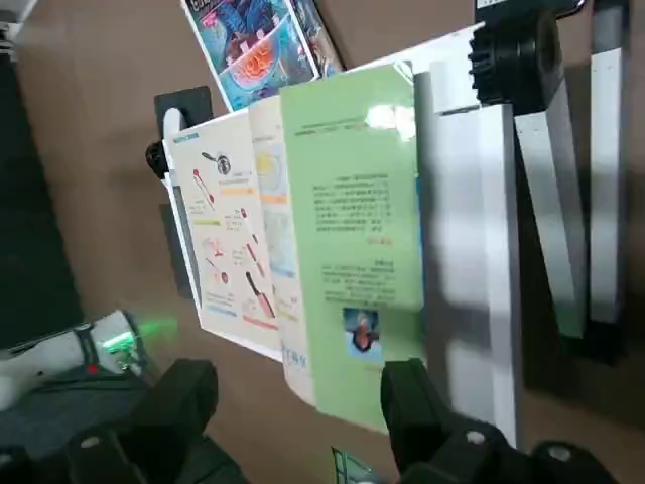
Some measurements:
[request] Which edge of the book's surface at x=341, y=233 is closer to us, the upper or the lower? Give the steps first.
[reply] Normal (right, down, forward): (-0.50, 0.22, -0.84)
Result: Upper
